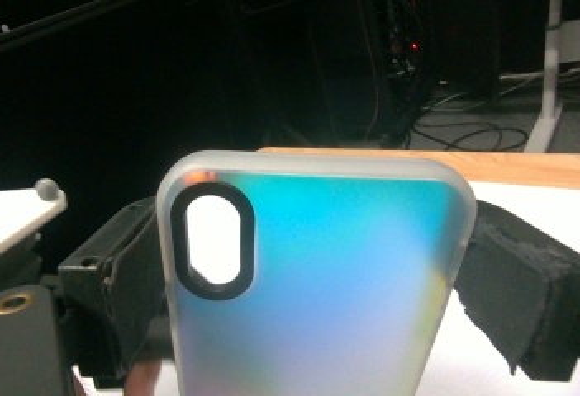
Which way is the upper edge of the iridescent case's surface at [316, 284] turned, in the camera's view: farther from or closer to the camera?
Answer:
Closer to the camera
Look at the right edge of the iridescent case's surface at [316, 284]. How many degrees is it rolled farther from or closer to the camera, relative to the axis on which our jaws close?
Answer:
0°
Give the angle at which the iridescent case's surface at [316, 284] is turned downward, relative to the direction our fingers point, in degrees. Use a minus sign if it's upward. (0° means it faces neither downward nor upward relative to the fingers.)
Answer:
3
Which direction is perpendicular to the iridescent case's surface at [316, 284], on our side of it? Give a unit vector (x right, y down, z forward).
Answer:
x=0.05, y=0.36, z=-0.93
